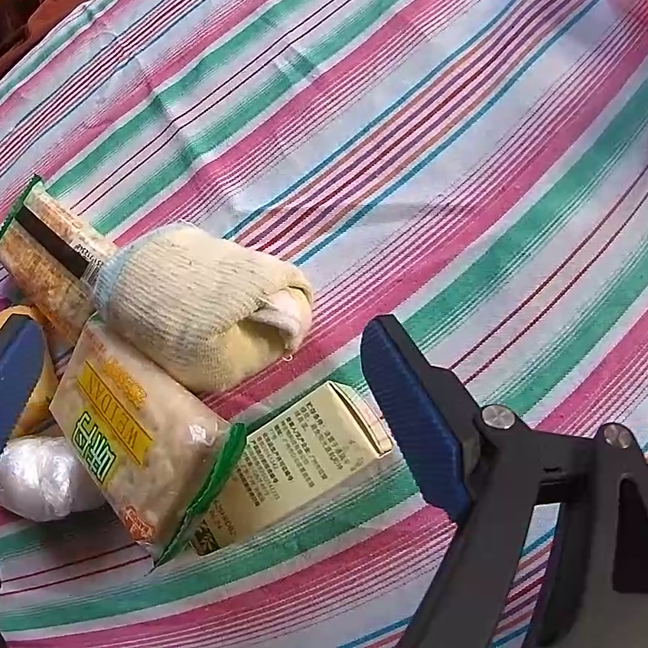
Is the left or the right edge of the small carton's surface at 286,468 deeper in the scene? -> The left edge
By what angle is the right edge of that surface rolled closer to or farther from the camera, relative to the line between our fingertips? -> Closer to the camera by 29 degrees
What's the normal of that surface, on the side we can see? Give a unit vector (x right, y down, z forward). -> (-0.25, -0.19, -0.95)
